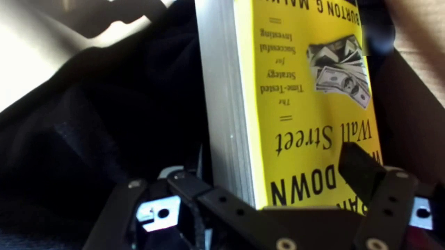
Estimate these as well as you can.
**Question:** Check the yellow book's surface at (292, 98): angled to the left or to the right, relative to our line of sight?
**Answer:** To the right.

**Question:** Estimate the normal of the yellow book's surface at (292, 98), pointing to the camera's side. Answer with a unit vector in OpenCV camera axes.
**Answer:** (0.50, -0.06, -0.86)

